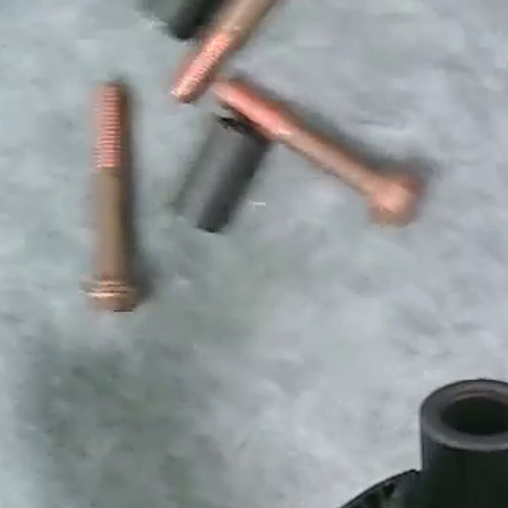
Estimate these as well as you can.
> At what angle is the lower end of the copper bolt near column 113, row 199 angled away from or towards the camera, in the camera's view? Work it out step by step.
Ends: lower column 114, row 311; upper column 112, row 82
Axis, upper to lower (right, down, forward): (-0.04, 1.00, -0.01)
Result: Towards the camera by 4 degrees.
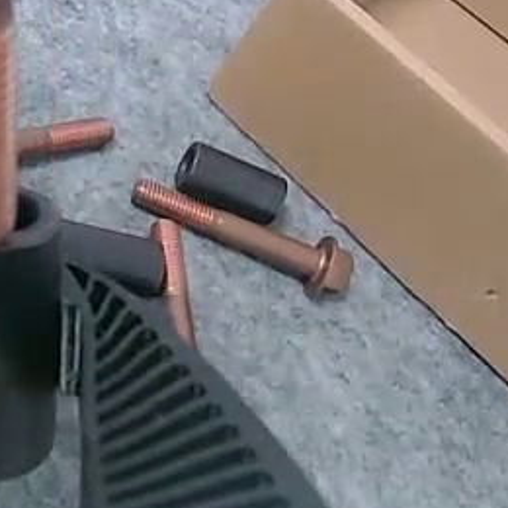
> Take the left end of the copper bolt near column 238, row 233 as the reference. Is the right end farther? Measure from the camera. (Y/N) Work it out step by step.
Ends: right column 351, row 279; left column 133, row 189
Axis, left to right (right, down, forward): (0.89, 0.36, 0.26)
Result: Y
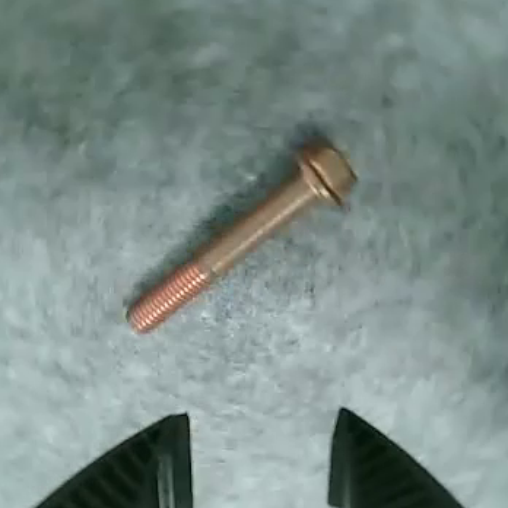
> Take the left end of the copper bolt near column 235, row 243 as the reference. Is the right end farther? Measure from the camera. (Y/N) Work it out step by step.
Ends: right column 343, row 156; left column 131, row 326
Axis, left to right (right, down, forward): (0.78, -0.61, -0.16)
Result: N
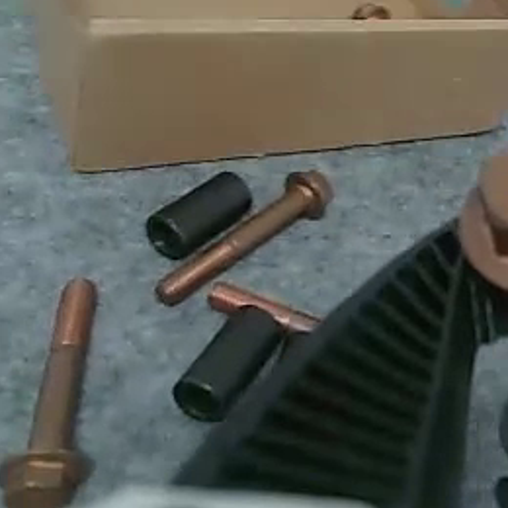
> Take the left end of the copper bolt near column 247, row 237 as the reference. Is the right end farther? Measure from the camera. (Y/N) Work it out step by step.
Ends: right column 328, row 181; left column 158, row 299
Axis, left to right (right, down, forward): (0.69, -0.51, 0.50)
Result: Y
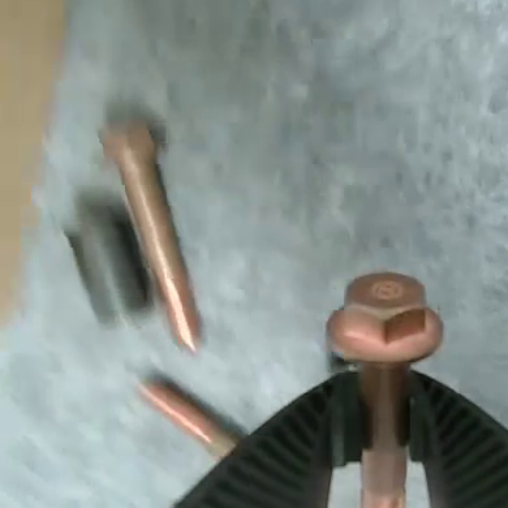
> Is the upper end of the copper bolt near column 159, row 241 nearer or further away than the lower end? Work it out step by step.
Ends: upper column 122, row 124; lower column 194, row 351
Axis, lower to upper (right, down, forward): (-0.22, -0.94, -0.27)
Result: Nearer.
